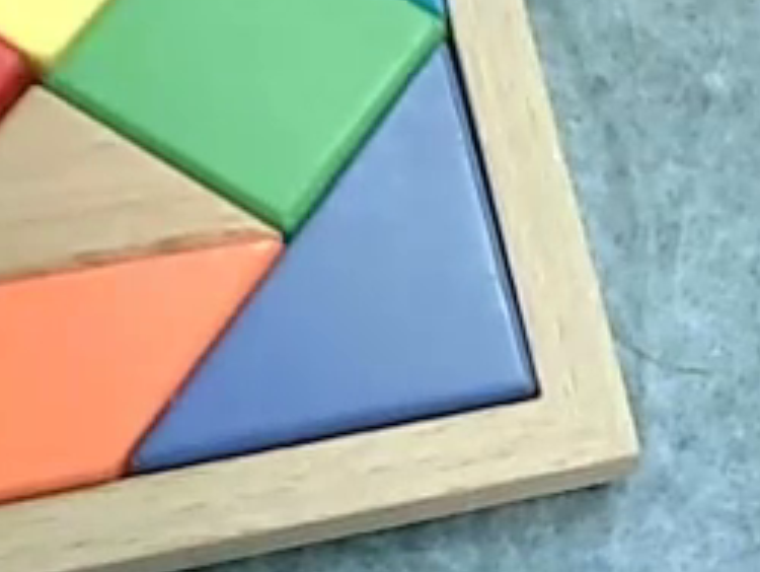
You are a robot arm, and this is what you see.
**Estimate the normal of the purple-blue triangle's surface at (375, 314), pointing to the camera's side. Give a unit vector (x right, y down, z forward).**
(-0.05, -0.38, -0.92)

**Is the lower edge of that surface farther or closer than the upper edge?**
closer

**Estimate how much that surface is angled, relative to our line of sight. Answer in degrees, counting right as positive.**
-3

